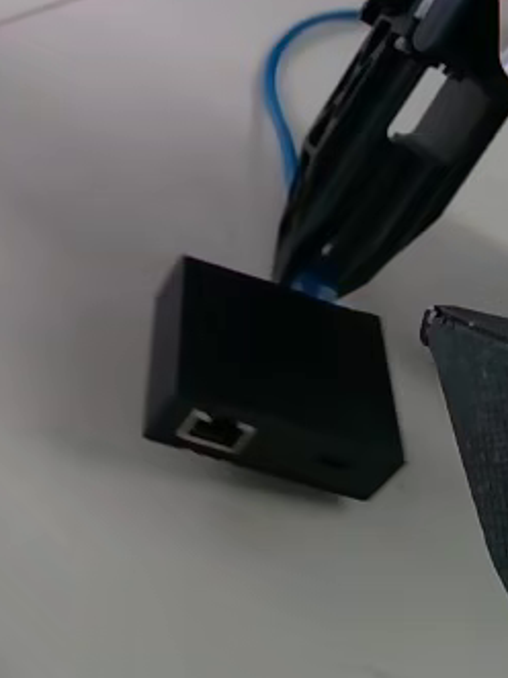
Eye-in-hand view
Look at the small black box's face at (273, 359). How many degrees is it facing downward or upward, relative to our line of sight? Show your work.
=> Normal (right, down, forward): [0.36, -0.55, -0.75]
Result: 35° up.
